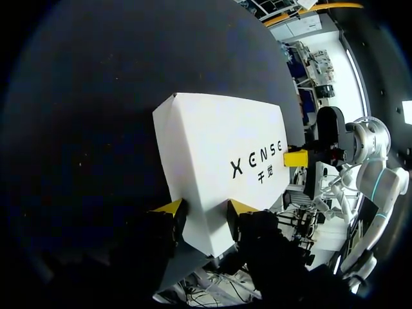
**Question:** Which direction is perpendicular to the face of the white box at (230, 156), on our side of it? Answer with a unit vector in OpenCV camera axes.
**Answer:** x=0.59, y=0.00, z=-0.81

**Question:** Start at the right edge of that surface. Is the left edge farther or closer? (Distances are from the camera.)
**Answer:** Closer.

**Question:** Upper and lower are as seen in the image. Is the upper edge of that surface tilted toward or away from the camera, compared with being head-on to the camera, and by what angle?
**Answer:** Toward by 1°.

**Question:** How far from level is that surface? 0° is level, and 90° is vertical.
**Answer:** 2°.

